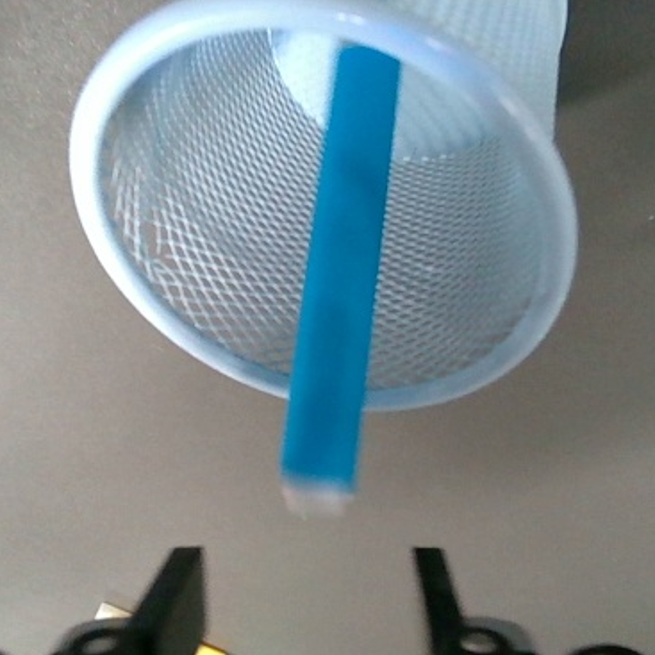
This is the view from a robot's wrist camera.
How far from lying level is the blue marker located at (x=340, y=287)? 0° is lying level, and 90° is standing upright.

60°

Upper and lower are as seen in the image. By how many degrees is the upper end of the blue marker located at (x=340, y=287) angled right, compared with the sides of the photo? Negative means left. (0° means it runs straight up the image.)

7

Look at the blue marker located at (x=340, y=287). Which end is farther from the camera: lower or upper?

the upper end

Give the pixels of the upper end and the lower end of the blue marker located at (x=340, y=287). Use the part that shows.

(x=370, y=48) and (x=311, y=514)

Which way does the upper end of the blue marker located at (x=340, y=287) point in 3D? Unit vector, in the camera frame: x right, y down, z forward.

(0.13, -0.96, 0.24)

